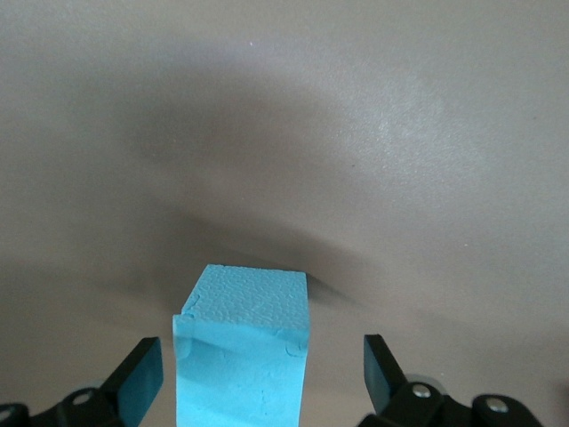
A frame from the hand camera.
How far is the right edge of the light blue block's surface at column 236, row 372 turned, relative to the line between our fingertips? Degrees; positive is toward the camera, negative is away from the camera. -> 4
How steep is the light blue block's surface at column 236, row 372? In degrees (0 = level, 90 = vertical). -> 4°
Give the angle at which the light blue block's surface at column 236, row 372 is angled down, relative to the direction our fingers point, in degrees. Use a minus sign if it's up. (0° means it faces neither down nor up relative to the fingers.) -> 6
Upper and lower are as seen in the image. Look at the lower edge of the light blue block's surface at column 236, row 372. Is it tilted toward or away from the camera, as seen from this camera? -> away
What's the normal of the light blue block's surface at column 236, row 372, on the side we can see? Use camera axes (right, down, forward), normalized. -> (-0.06, 0.21, -0.98)
